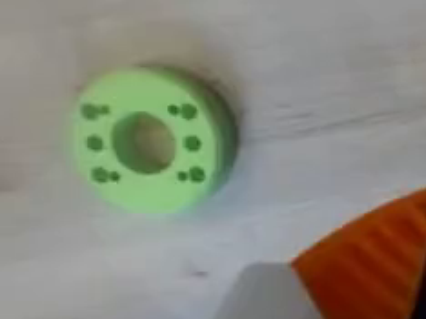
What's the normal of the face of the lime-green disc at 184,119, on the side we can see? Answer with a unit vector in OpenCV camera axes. [-0.47, 0.20, -0.86]
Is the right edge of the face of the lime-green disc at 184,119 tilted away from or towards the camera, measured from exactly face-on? towards the camera
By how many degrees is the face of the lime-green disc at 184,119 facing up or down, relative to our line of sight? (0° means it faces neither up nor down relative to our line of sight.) down by 10 degrees
